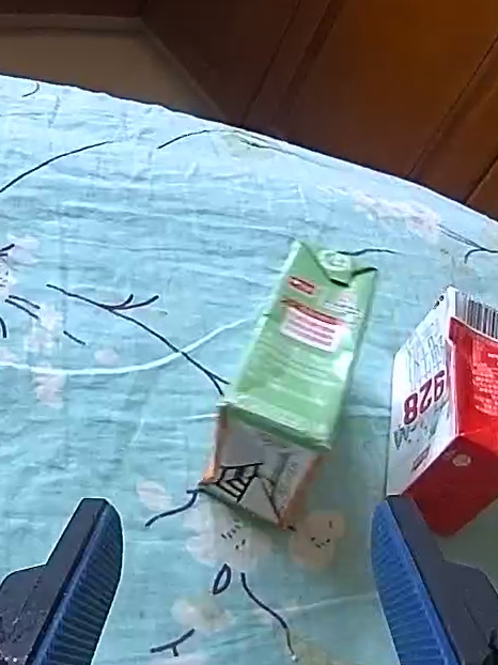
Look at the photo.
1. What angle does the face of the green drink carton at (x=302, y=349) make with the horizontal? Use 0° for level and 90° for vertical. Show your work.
Normal (right, down, forward): (0.24, -0.65, -0.72)
Up: (0.38, -0.62, -0.69)
Result: 8°
